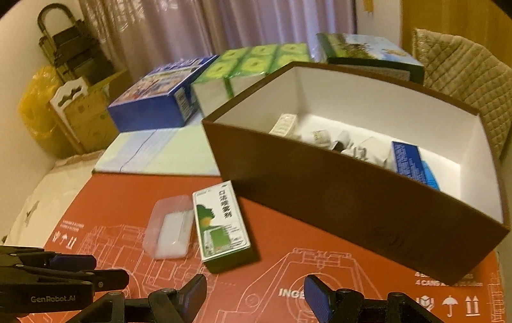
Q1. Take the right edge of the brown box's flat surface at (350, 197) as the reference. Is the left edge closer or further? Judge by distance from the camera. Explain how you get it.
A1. Normal (right, down, forward): x=-0.56, y=0.60, z=-0.57
Result: further

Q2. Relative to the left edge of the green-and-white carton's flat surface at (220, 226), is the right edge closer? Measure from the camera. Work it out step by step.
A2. Normal (right, down, forward): x=-0.17, y=-0.78, z=-0.60
Result: yes

